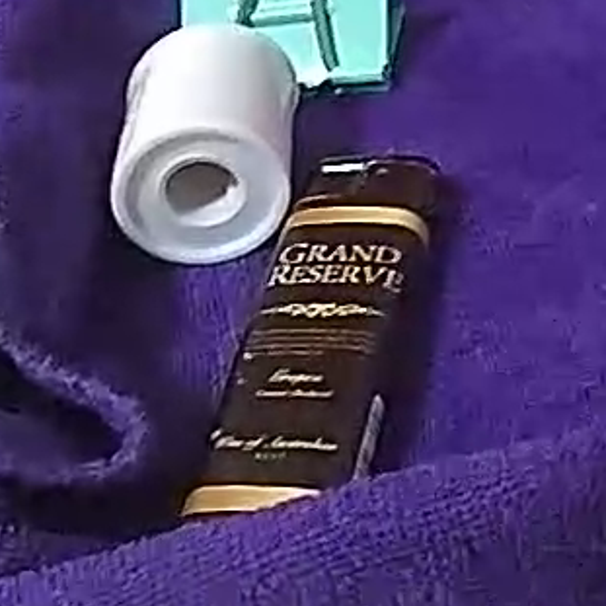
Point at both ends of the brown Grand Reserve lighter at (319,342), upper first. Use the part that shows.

(396,149) and (251,539)

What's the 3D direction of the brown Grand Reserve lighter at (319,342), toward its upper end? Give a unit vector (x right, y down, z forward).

[0.26, -0.67, 0.70]

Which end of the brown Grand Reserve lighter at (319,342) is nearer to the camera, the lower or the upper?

lower

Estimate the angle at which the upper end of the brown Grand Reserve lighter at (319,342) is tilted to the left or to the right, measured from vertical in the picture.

right by 20 degrees

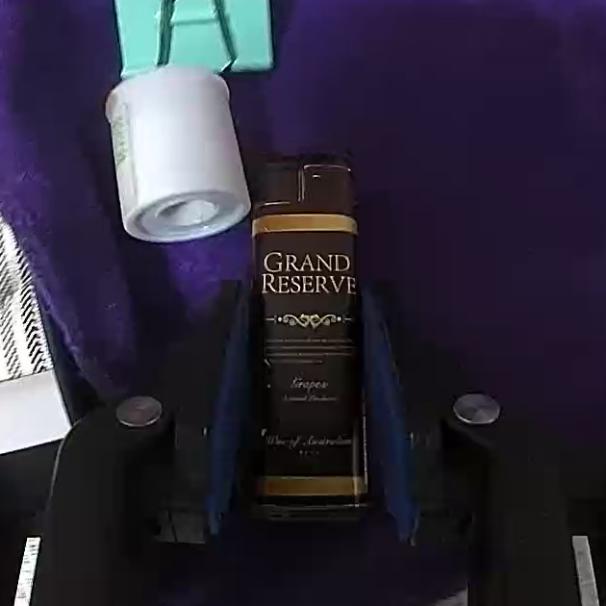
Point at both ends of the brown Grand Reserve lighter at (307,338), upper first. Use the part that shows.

(296,157) and (318,516)

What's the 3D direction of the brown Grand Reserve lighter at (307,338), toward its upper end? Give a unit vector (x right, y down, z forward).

[-0.06, -0.97, 0.25]

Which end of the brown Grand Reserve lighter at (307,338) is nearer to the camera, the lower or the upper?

lower

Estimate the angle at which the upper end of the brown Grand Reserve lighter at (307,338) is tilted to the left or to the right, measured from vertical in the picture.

left by 3 degrees

